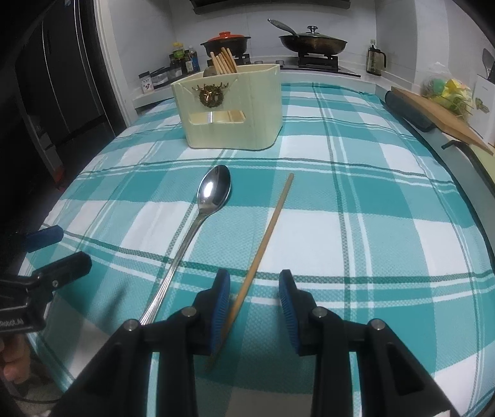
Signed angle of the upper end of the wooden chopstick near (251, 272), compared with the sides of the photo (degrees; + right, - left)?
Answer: 23
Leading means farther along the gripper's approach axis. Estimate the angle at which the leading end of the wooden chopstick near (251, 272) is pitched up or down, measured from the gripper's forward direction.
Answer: Up by 38 degrees
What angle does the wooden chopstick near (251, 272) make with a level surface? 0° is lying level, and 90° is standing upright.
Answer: 1 degree
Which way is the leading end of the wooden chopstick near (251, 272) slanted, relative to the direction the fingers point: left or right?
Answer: Right
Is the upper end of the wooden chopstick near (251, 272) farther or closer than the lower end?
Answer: Farther
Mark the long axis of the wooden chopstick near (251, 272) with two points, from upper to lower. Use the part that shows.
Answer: (292, 173) and (208, 368)
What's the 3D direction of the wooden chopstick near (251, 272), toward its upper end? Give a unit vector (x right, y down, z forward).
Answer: x=0.38, y=-0.70, z=0.61
